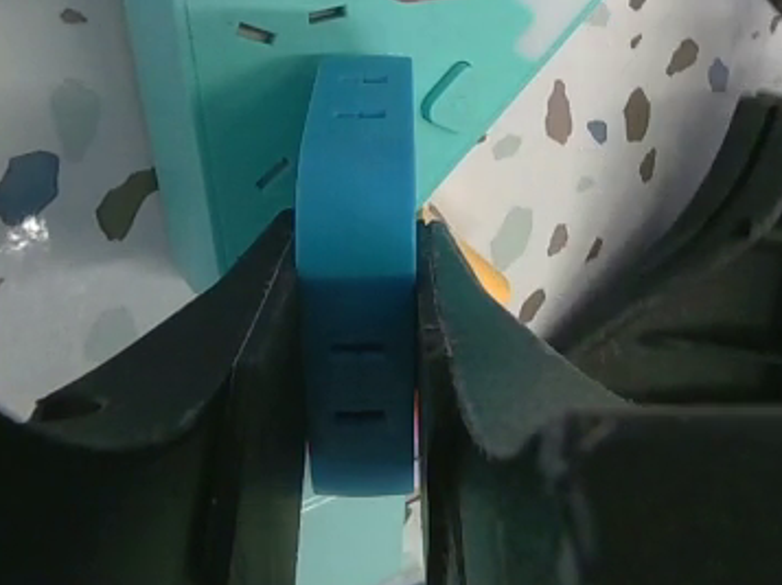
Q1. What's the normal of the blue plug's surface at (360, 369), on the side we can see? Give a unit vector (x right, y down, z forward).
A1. x=0.03, y=0.48, z=-0.88

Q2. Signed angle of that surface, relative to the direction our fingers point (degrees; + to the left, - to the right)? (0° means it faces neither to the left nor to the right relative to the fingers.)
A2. -3

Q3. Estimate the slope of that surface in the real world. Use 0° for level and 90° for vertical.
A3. 36 deg

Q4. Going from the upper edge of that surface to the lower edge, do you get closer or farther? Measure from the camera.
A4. Farther

